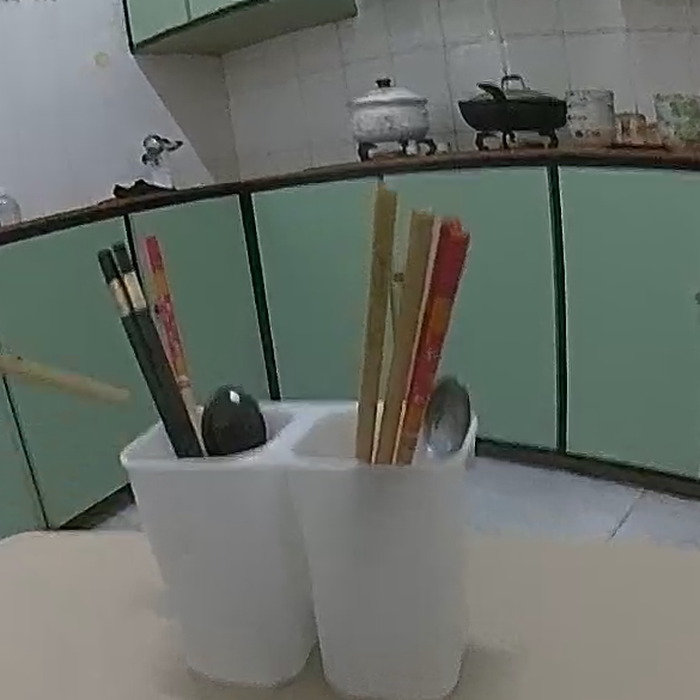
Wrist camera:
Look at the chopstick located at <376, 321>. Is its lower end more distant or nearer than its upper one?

more distant

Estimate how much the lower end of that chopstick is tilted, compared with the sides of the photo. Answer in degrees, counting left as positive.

5

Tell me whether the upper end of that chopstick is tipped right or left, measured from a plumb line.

right

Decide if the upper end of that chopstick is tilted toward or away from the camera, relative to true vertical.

toward the camera

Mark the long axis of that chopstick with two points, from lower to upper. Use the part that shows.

<363, 462> and <388, 181>

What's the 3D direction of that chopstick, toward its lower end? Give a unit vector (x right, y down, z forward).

(-0.06, 0.83, 0.55)

